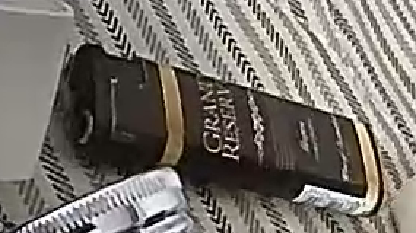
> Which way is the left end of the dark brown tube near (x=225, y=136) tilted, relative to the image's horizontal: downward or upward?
Up
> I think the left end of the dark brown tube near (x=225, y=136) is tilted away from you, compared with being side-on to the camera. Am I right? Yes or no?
No
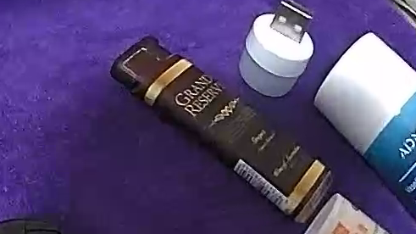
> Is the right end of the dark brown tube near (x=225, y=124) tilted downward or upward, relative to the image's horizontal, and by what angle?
38 degrees down
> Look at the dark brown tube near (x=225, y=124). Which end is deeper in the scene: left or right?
Left
